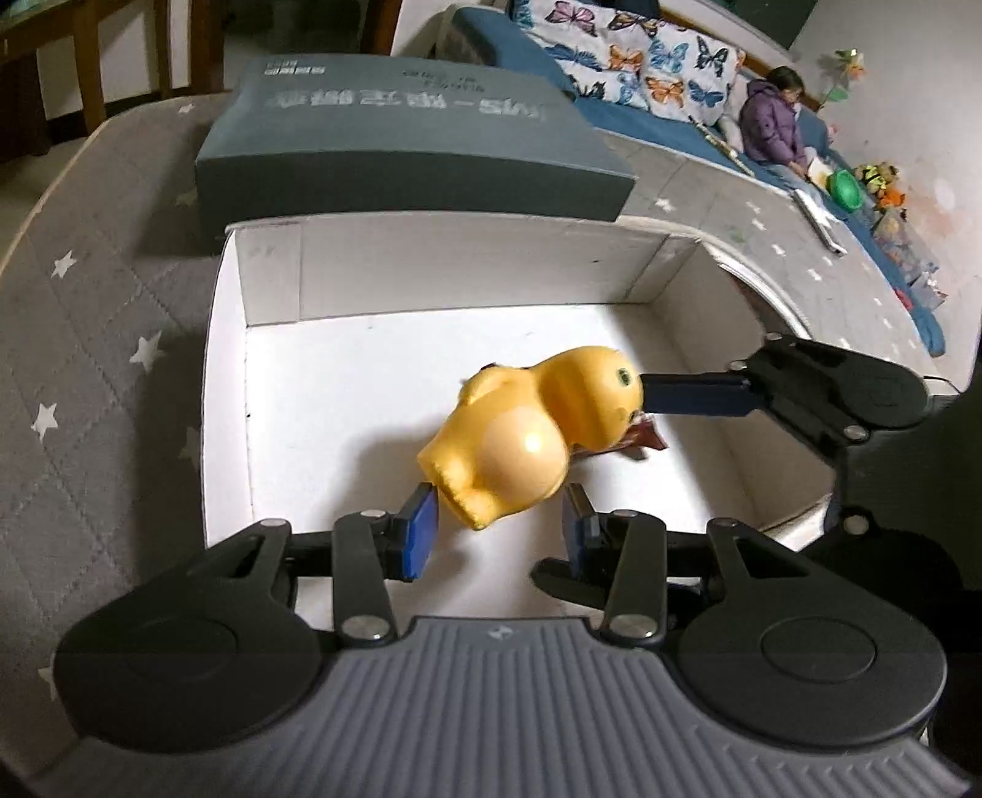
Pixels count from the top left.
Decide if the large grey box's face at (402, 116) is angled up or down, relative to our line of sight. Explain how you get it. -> Normal (right, down, forward): [0.25, -0.52, -0.82]
Result: up
